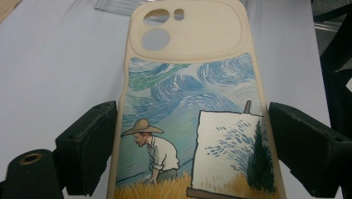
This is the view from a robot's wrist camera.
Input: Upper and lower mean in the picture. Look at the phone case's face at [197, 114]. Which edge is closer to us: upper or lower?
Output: the lower edge
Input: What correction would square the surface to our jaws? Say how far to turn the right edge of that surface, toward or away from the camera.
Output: 0°
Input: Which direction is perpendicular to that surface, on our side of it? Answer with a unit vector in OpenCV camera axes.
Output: (0.00, -0.42, -0.91)
